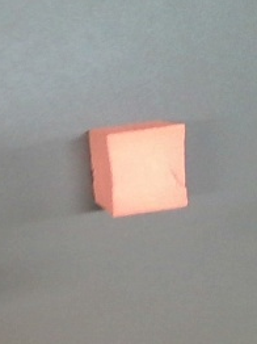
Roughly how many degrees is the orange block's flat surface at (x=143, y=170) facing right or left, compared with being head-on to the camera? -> 17° right
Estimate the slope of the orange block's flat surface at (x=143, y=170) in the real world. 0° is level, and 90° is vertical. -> 3°
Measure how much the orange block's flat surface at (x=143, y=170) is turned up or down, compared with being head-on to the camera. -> 5° down
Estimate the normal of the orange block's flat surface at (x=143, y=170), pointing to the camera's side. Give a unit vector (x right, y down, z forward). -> (0.26, 0.08, -0.96)
